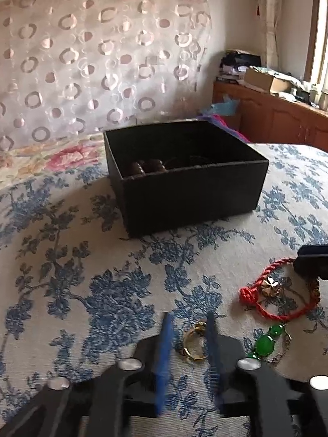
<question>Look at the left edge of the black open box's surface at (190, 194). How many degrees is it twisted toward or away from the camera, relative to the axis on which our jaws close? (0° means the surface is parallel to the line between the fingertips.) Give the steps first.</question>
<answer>Normal (right, down, forward): (0.32, 0.60, -0.73)
Line between the fingertips: (1.00, 0.00, -0.09)
Result: 23 degrees toward</answer>
